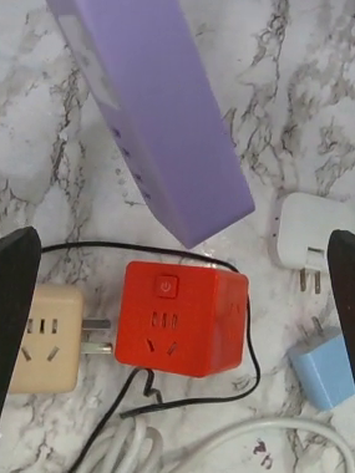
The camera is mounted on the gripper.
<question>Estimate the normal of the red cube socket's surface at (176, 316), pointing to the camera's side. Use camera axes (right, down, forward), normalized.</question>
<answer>x=-0.41, y=-0.13, z=-0.90</answer>
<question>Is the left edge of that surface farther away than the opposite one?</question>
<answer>yes</answer>
